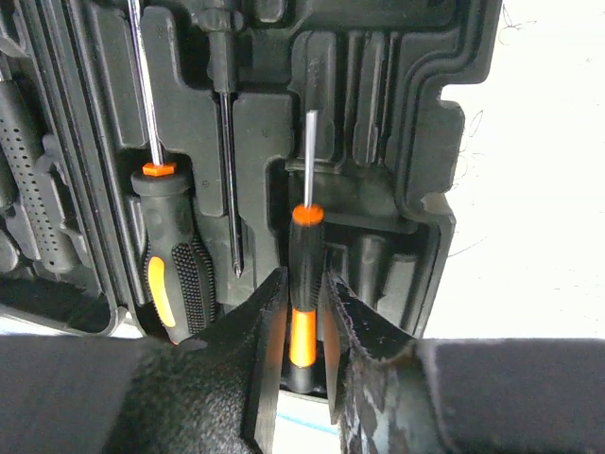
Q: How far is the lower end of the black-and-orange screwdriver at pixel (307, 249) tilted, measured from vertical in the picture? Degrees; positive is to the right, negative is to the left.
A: -2
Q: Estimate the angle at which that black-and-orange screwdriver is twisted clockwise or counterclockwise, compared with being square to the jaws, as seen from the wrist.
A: 3 deg CW
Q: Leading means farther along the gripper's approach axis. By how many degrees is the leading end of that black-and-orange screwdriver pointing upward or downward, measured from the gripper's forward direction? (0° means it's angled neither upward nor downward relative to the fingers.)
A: 64 deg up
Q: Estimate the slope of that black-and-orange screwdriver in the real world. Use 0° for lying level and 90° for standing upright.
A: 3 deg
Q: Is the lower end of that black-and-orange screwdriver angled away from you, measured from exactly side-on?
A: yes
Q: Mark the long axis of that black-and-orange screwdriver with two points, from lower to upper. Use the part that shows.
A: (301, 393) and (312, 111)
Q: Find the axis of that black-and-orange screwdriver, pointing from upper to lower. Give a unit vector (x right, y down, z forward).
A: [-0.03, 0.92, 0.40]
